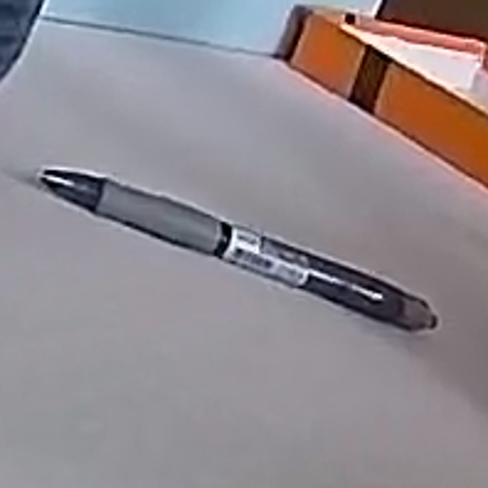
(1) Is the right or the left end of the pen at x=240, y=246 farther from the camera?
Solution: the right end
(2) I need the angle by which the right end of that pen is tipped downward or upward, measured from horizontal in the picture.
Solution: 20 degrees downward
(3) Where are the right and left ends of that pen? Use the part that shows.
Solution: x=435, y=321 and x=42, y=175
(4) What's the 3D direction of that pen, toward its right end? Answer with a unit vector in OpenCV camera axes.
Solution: (0.85, 0.29, 0.44)
